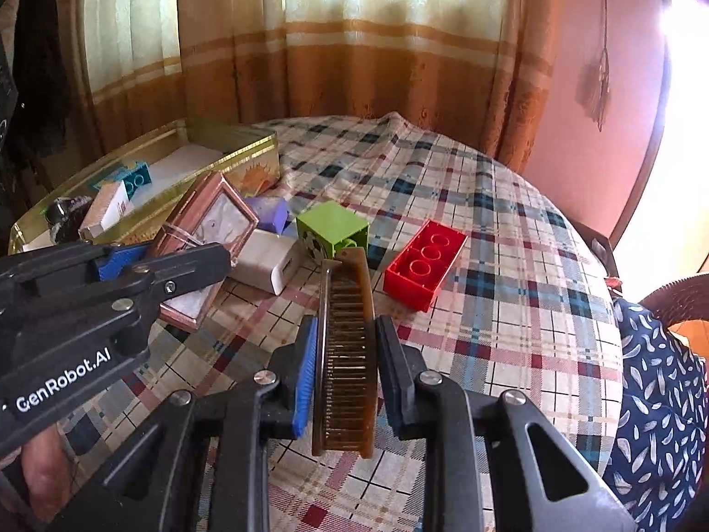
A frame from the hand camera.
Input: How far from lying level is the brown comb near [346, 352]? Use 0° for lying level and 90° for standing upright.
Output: 6°
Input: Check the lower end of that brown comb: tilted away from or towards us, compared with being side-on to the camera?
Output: towards us
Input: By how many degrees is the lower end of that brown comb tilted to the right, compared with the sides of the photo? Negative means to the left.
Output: -2
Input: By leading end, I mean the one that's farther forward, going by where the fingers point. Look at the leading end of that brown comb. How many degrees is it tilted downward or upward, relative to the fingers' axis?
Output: 32° upward
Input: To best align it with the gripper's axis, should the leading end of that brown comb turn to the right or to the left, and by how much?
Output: turn it 2° to the left
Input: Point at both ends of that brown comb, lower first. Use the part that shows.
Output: [342, 457] and [349, 246]
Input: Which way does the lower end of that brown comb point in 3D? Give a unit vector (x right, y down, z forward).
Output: x=-0.01, y=0.77, z=-0.64
